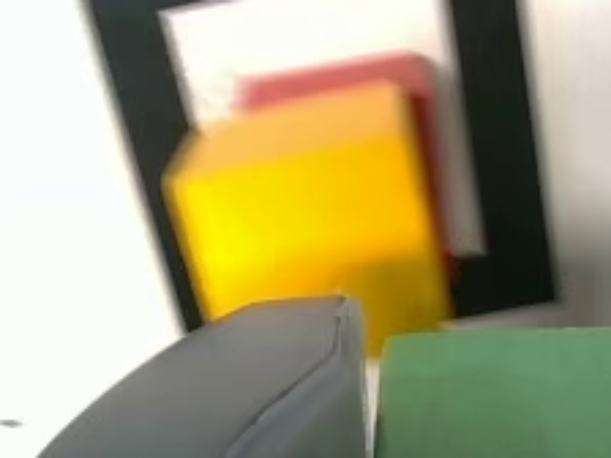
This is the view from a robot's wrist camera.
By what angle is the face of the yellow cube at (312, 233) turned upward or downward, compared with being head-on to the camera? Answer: down by 16°
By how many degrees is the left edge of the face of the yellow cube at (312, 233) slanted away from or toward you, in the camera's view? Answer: away by 3°
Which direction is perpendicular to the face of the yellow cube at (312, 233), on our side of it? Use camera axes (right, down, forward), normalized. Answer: [-0.05, 0.27, -0.96]
